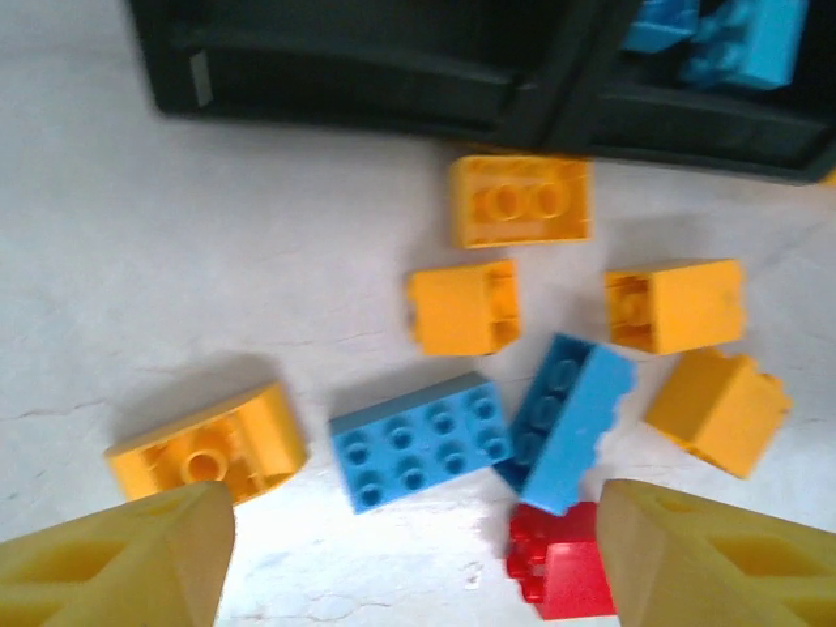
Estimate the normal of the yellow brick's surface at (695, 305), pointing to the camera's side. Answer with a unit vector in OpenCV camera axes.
x=0.22, y=0.09, z=-0.97
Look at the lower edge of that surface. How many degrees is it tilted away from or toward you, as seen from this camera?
away from me by 6°
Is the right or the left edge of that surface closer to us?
the left edge
